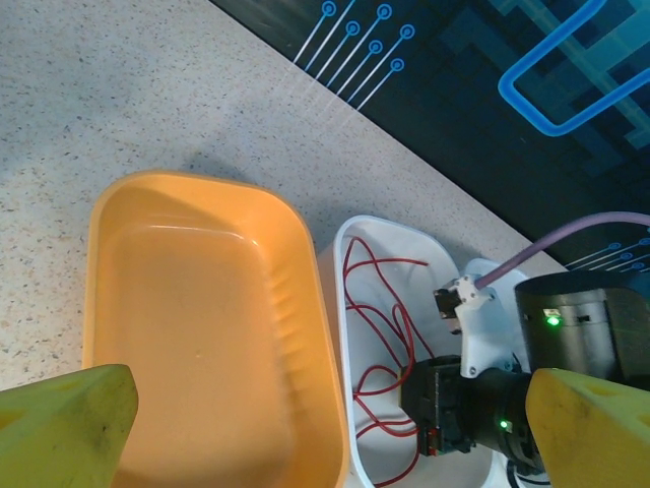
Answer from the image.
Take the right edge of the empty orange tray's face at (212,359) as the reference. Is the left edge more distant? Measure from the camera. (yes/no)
no
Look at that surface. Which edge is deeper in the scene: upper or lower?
the upper edge
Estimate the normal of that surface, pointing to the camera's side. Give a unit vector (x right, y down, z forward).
x=0.53, y=-0.40, z=-0.74
